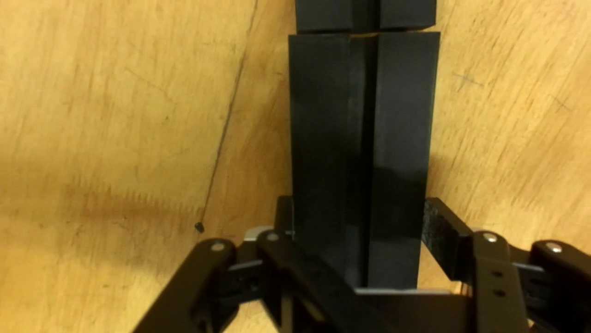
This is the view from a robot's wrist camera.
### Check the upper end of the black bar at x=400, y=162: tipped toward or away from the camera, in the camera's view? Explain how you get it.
Ends: upper x=409, y=32; lower x=391, y=290
Axis, lower to upper (right, down, forward): [-0.01, -0.97, -0.24]
Result: Toward

